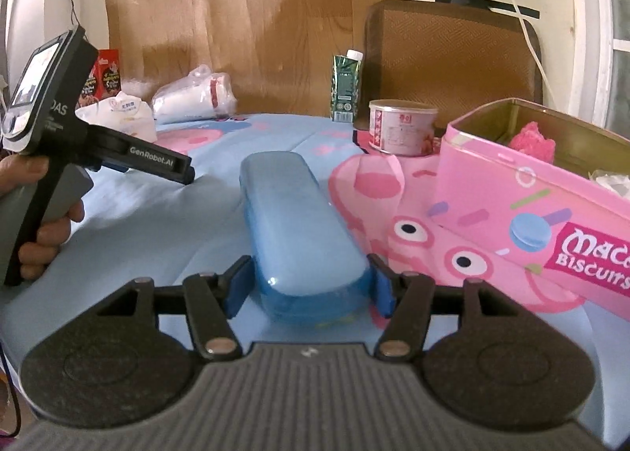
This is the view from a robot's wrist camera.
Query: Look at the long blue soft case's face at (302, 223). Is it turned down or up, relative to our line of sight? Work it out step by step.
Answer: Normal (right, down, forward): (0.01, -0.79, -0.61)
Result: up
